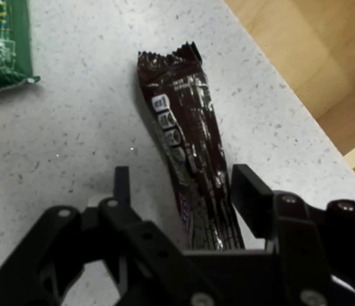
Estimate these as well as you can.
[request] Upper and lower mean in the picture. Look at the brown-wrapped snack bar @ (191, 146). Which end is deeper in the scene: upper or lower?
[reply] lower
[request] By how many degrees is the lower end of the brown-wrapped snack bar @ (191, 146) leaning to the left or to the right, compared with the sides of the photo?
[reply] right by 14 degrees
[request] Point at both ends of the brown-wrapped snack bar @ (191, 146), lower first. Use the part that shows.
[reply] (218, 252) and (165, 44)
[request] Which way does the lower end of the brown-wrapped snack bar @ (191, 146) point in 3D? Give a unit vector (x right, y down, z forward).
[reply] (0.24, 0.96, 0.17)
